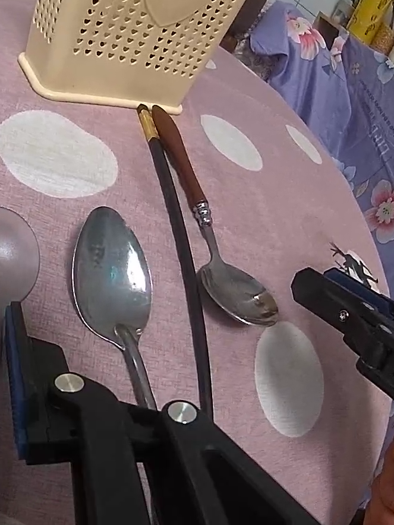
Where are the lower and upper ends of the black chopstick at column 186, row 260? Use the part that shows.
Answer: column 206, row 420 and column 141, row 104
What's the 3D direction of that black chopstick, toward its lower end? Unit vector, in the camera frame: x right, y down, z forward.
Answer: (0.21, 0.85, -0.48)
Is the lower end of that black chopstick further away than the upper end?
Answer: no
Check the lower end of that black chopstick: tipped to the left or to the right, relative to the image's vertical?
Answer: to the right
